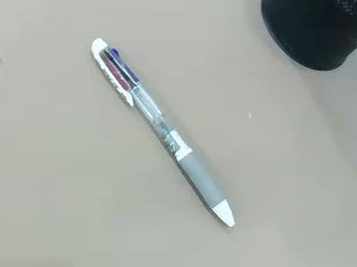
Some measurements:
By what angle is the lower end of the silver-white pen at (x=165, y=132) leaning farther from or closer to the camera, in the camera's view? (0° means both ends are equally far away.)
8 degrees closer
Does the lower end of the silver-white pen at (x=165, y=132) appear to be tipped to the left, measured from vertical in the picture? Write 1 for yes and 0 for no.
0
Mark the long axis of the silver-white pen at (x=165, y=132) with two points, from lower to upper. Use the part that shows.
(x=233, y=226) and (x=91, y=42)
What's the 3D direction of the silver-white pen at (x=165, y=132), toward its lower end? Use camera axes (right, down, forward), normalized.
x=0.61, y=0.78, z=-0.10
